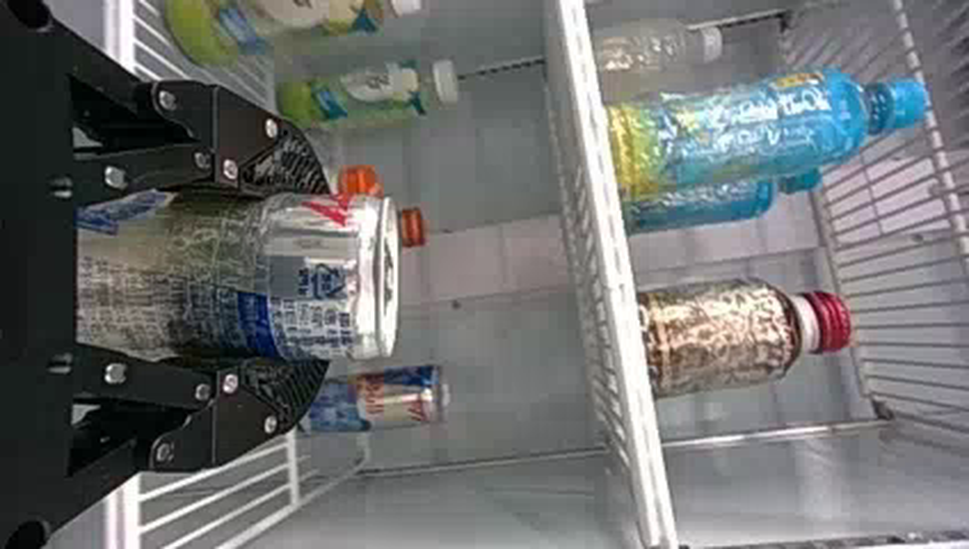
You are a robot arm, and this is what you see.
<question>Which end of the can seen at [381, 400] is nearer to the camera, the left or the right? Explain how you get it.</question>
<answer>Ends: right [449, 392]; left [309, 408]
Axis, left to right (right, down, forward): [0.98, -0.14, -0.14]
Result: Right.</answer>
